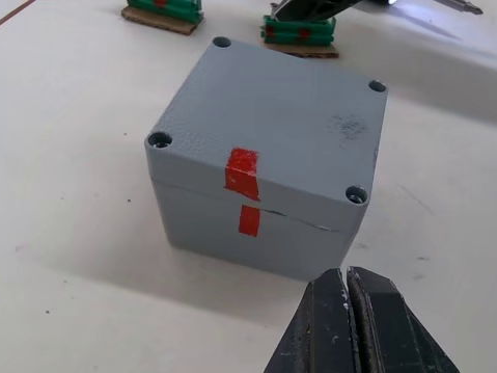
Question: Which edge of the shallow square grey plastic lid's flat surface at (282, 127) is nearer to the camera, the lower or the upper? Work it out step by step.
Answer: Normal (right, down, forward): x=0.06, y=-0.68, z=-0.73
Result: The lower edge.

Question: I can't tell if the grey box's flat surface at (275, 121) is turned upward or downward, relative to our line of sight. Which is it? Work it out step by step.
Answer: Normal (right, down, forward): x=0.05, y=-0.67, z=-0.74
Result: Upward.

